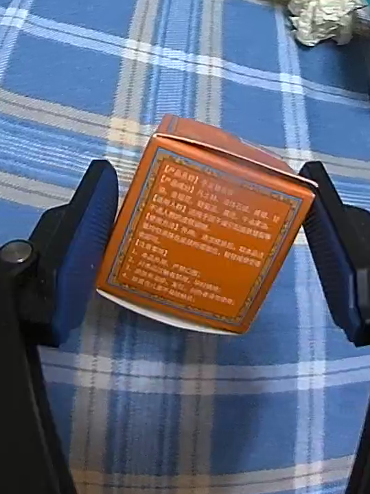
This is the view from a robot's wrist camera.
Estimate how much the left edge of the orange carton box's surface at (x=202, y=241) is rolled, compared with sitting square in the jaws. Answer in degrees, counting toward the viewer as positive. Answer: 2
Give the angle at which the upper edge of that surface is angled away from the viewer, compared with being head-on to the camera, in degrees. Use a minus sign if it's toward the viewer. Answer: -21
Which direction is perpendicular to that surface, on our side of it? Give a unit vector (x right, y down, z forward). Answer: [-0.01, 0.38, -0.93]
